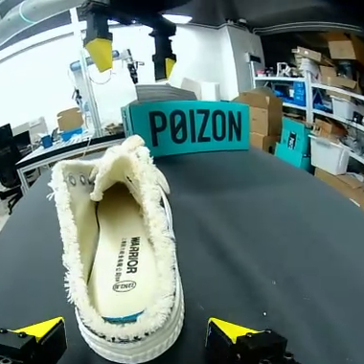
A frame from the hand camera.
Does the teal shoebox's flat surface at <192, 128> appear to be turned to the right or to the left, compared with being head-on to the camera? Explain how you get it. Normal (right, down, forward): (0.36, 0.34, -0.87)
Result: To the right
